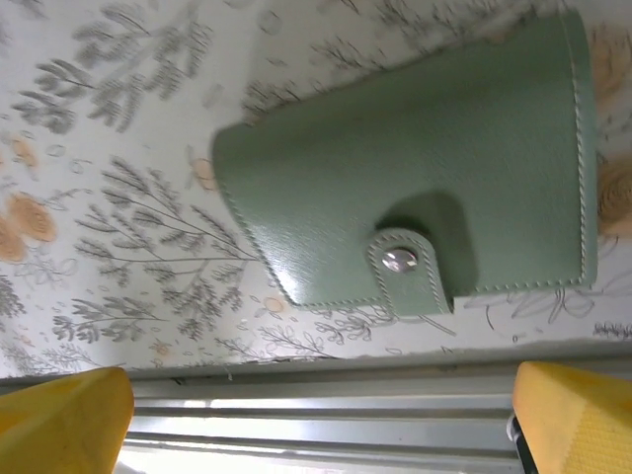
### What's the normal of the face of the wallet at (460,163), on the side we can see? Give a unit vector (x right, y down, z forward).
x=-0.26, y=0.52, z=-0.81

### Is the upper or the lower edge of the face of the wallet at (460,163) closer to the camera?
upper

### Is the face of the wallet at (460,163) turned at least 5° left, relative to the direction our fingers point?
yes

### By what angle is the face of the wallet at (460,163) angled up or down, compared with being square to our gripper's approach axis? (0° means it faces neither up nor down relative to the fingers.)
down by 7°

